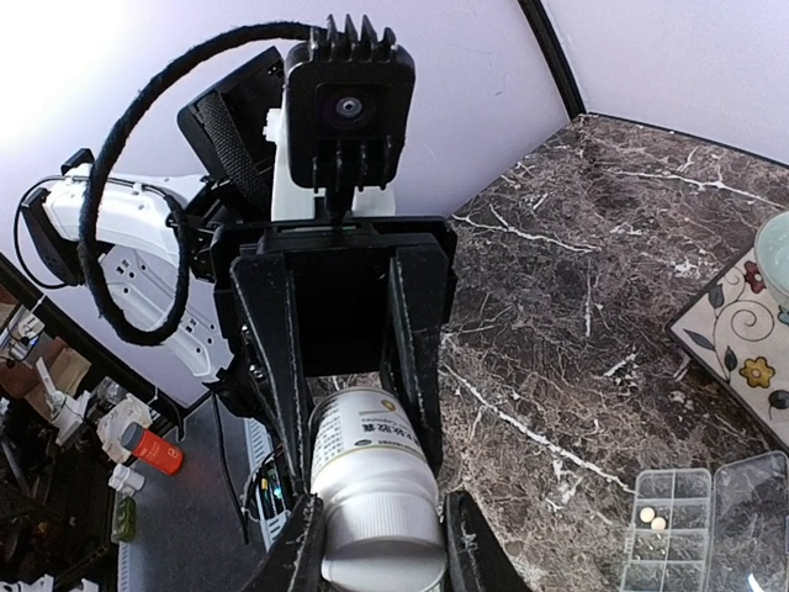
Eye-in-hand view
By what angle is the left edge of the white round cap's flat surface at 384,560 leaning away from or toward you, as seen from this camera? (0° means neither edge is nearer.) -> 3° toward
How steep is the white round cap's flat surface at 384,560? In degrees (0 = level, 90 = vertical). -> 61°
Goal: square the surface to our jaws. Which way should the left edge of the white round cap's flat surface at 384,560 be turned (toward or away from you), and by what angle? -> Turn it 3° away from me
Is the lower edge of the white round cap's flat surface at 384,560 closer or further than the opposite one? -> Further
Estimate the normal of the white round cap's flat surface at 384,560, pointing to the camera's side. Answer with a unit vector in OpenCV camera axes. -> x=0.06, y=0.09, z=-0.99
